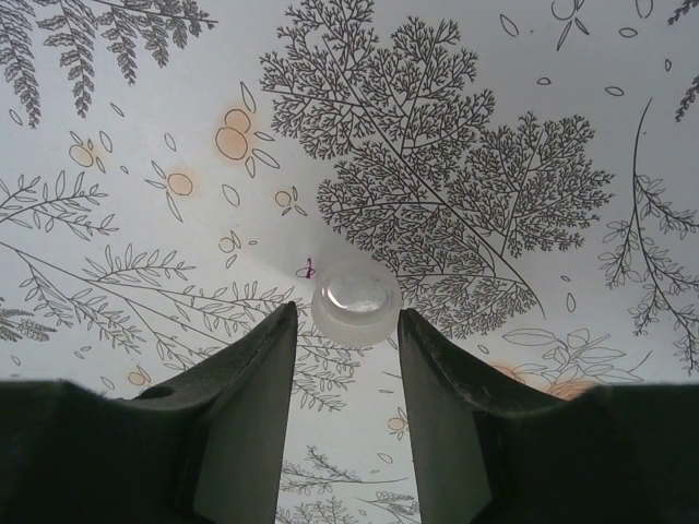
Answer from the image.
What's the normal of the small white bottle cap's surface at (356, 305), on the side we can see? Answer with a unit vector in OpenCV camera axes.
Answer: (-0.04, 0.40, -0.92)
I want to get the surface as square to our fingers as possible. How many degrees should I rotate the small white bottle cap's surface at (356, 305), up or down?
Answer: turn it down by 26 degrees
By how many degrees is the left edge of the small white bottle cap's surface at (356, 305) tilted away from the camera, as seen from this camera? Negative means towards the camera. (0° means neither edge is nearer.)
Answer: 2
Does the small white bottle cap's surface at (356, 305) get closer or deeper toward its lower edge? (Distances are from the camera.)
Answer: deeper
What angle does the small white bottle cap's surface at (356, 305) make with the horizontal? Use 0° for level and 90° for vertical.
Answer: 4 degrees
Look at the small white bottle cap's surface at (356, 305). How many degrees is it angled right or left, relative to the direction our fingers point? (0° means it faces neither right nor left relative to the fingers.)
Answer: left by 2 degrees
